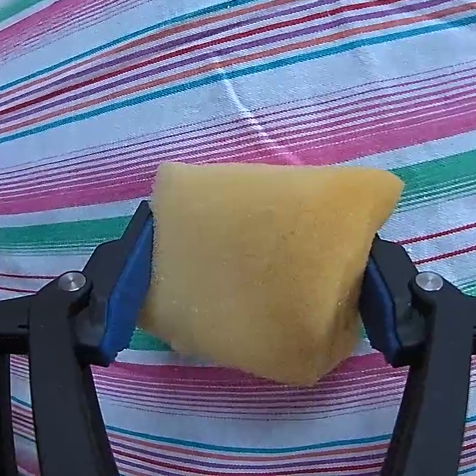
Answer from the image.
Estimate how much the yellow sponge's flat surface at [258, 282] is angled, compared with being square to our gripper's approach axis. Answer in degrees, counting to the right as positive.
-25
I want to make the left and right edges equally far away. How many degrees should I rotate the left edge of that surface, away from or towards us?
Turn it towards us by 20 degrees
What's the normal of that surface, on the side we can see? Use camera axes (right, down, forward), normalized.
x=-0.39, y=0.00, z=-0.92
